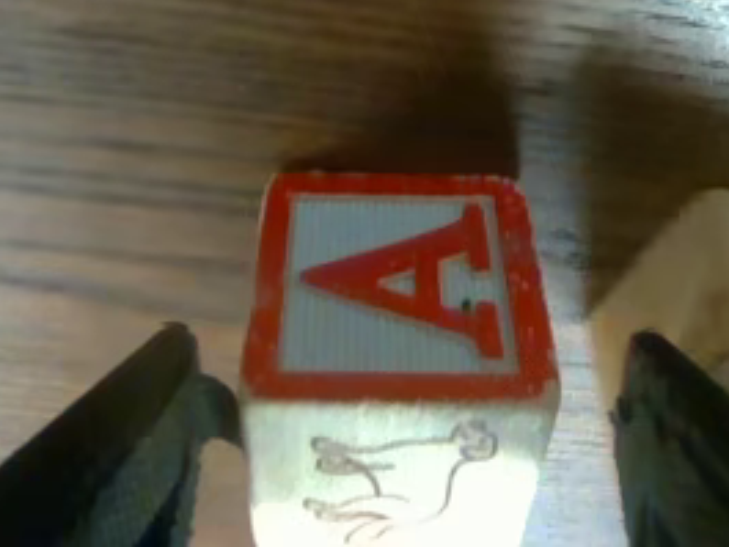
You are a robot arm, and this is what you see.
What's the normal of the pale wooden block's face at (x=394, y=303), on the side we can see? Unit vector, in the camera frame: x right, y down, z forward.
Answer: (0.03, -0.57, -0.82)
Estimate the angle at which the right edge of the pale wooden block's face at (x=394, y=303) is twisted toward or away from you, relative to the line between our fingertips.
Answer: 4 degrees away from me
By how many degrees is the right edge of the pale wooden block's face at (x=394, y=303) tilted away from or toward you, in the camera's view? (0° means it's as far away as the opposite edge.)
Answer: 4 degrees away from me
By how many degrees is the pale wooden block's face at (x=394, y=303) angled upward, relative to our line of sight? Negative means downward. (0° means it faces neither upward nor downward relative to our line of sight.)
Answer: 33
